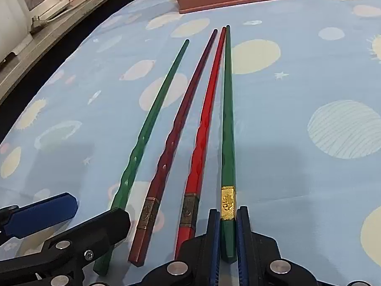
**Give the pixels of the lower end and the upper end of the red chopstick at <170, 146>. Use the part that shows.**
<134, 265> and <216, 29>

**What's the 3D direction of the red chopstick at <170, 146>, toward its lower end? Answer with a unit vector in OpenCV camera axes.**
(-0.23, 0.78, -0.58)

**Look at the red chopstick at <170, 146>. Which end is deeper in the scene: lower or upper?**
Upper

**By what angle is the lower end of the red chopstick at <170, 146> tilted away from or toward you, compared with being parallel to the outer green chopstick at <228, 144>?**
Away by 6°

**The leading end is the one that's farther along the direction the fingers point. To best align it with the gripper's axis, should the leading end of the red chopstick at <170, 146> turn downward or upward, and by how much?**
Turn it down by 39°

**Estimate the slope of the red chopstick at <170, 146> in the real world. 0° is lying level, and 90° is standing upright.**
0°

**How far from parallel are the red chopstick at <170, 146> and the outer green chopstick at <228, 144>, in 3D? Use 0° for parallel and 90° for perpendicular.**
9°

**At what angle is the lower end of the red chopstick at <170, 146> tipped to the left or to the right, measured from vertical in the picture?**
Left by 19°

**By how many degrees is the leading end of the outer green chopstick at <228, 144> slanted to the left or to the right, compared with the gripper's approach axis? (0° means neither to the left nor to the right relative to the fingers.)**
0°

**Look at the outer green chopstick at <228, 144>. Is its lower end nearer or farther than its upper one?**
Nearer

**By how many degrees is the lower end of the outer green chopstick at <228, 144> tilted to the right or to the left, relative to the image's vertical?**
0°

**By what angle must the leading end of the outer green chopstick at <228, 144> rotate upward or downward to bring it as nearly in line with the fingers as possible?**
Turn it down by 36°

